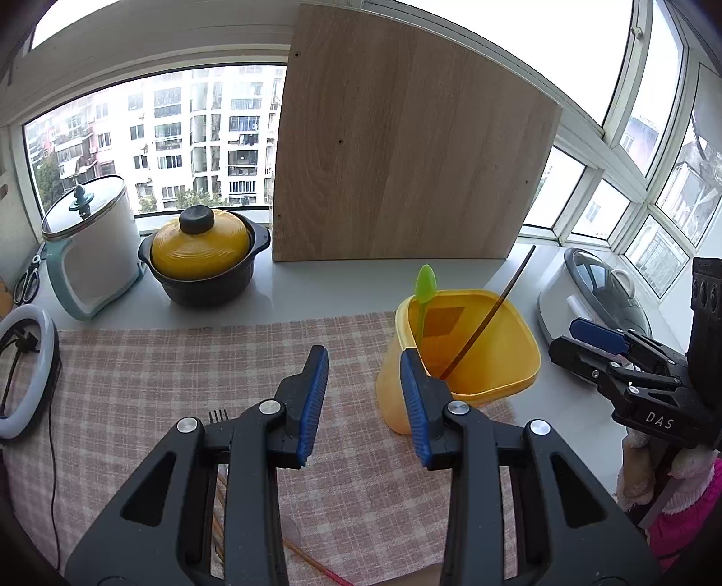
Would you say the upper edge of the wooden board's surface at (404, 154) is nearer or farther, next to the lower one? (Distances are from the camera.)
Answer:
nearer
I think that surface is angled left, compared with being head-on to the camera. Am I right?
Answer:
no
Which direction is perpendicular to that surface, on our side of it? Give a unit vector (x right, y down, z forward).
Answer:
(0.29, 0.64, -0.71)
